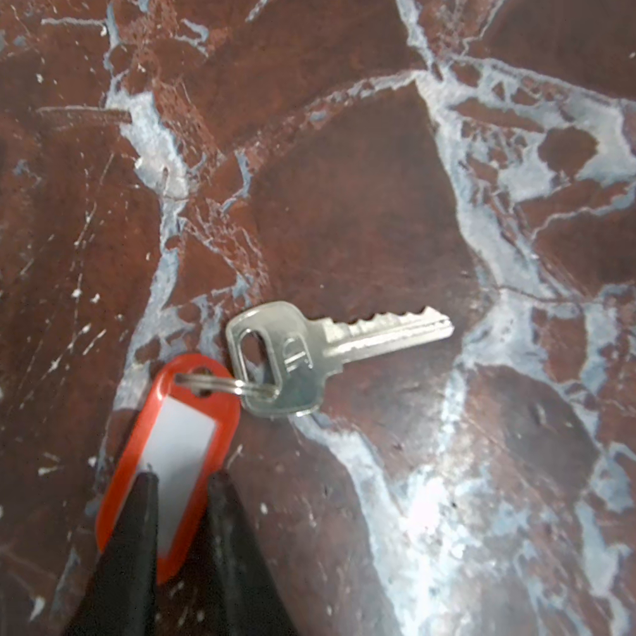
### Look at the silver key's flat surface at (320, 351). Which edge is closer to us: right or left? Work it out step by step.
Normal (right, down, forward): (0.24, -0.10, -0.97)
Result: left

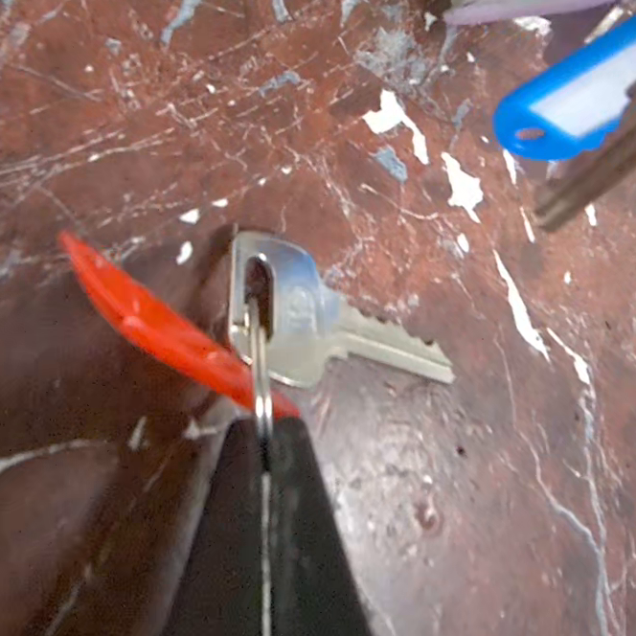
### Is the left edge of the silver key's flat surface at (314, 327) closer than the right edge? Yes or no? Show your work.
Normal (right, down, forward): (0.63, -0.10, -0.77)
Result: yes

